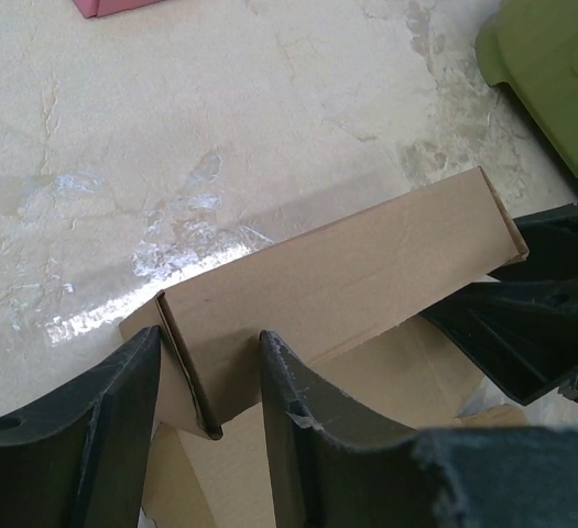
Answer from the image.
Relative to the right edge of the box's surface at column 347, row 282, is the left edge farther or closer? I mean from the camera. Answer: Closer.
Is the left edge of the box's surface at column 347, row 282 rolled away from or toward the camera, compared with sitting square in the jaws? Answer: Toward the camera.
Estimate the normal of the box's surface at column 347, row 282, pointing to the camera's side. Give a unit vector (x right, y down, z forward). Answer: (0.47, -0.23, -0.85)
